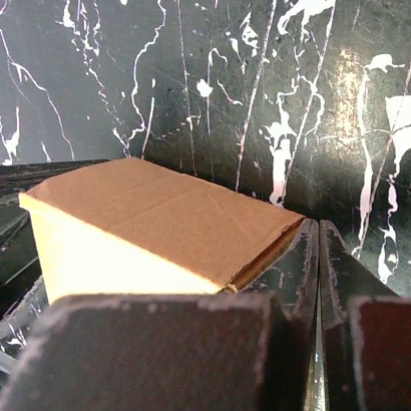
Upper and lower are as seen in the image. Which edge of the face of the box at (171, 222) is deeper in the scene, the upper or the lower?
upper
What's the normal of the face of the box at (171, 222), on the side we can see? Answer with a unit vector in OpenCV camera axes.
x=-0.01, y=-0.87, z=-0.49
